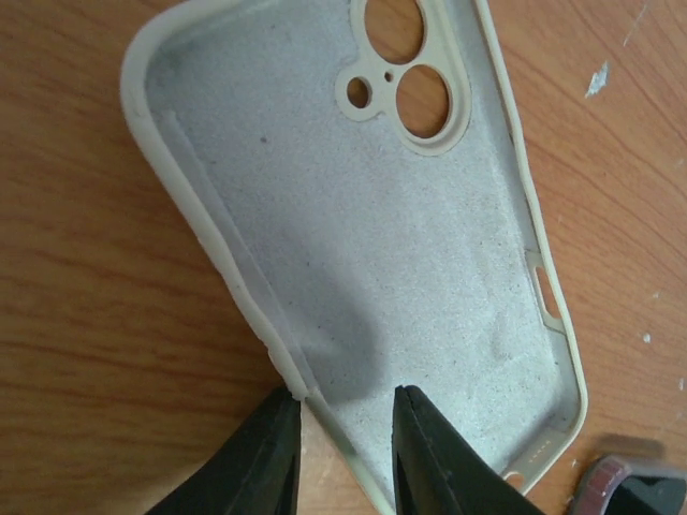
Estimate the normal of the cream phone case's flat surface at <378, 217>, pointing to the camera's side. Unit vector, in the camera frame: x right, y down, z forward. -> (0.48, 0.16, -0.86)
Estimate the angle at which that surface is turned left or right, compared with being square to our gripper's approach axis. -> 30 deg right.
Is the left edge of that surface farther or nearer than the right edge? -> Nearer.
